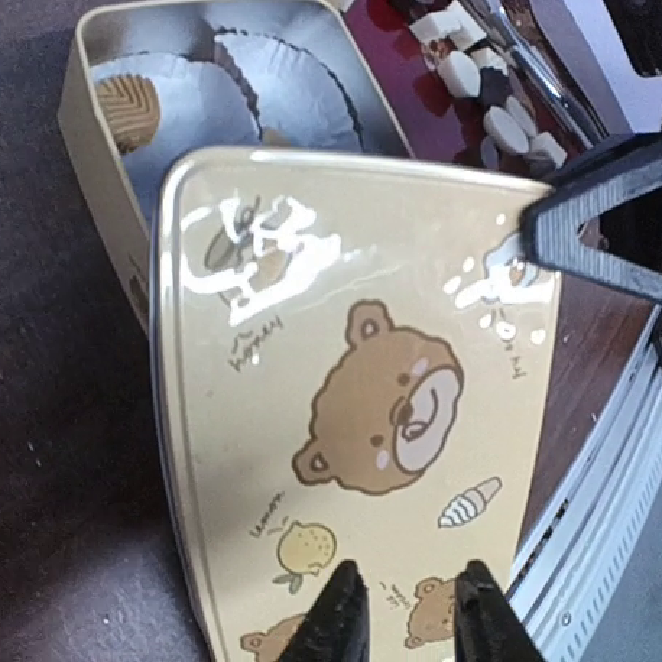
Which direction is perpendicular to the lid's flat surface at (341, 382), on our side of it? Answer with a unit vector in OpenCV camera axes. (0.34, 0.23, -0.91)
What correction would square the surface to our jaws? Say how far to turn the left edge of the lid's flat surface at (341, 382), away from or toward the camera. Turn it away from the camera by 29°.
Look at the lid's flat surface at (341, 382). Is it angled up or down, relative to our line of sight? Down.
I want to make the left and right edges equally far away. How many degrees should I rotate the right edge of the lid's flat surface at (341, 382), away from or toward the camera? Turn it toward the camera by 22°.
